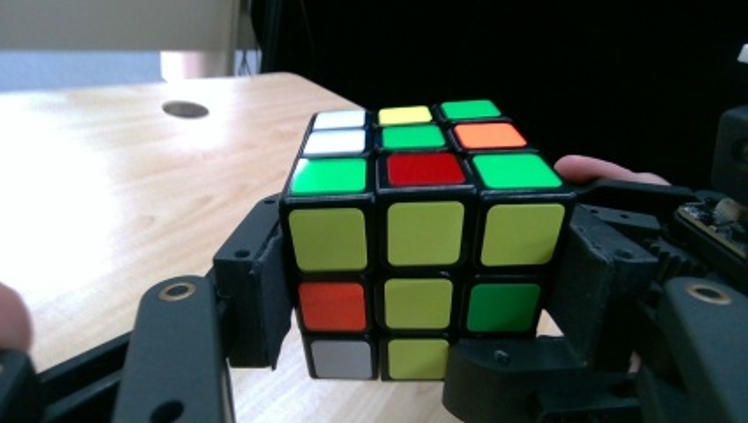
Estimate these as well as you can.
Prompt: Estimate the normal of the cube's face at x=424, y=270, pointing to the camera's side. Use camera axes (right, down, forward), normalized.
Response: [-0.04, 0.44, -0.90]

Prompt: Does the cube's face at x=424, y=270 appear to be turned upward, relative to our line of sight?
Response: No

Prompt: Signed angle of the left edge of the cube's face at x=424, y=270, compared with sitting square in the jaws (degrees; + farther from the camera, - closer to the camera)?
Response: 2

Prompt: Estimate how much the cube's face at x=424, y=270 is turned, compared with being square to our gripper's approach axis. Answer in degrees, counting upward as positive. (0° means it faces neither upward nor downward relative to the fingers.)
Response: -9

